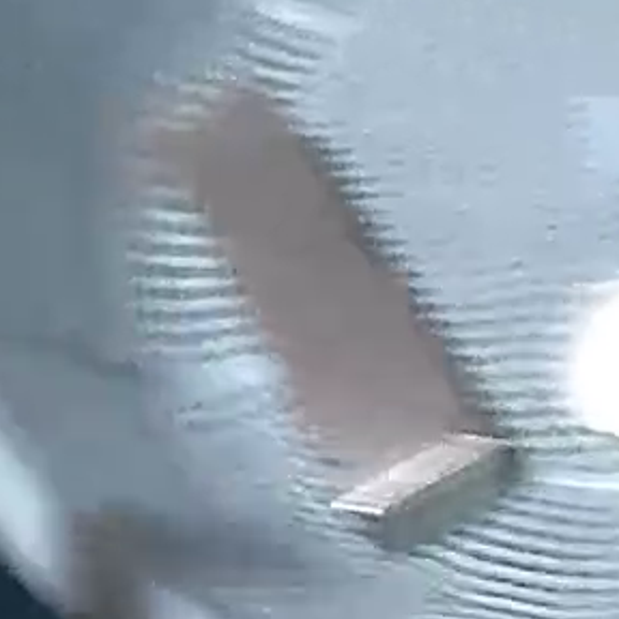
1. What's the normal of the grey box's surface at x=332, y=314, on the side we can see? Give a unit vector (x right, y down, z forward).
x=-0.27, y=-0.39, z=-0.88
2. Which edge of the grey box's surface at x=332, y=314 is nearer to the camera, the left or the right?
The right edge.
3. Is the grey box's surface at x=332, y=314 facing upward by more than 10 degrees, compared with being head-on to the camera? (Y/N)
Y
